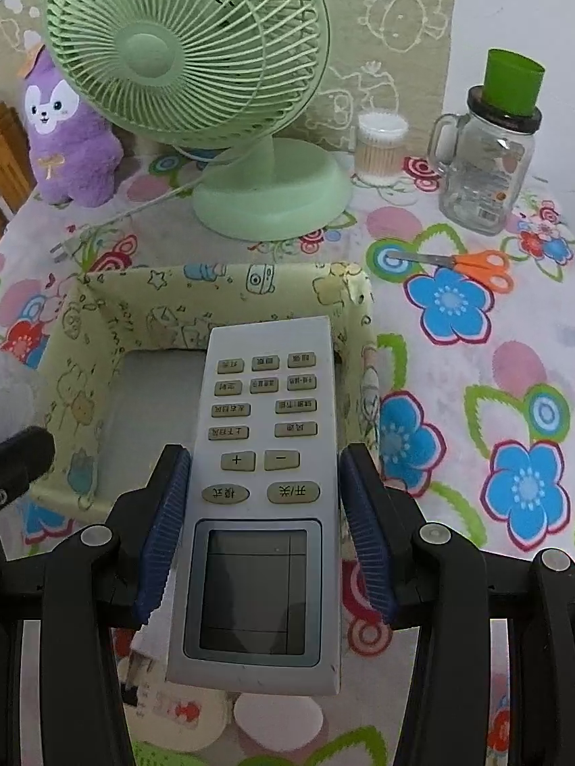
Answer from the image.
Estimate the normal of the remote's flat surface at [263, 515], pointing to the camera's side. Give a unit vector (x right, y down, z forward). x=-0.18, y=-0.48, z=-0.86
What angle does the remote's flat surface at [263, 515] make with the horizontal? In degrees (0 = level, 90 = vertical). 8°.
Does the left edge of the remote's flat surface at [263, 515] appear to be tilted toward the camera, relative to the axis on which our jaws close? No.
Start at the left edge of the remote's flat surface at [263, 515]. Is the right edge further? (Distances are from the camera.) No.
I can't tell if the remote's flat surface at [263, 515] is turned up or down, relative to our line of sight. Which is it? Up.
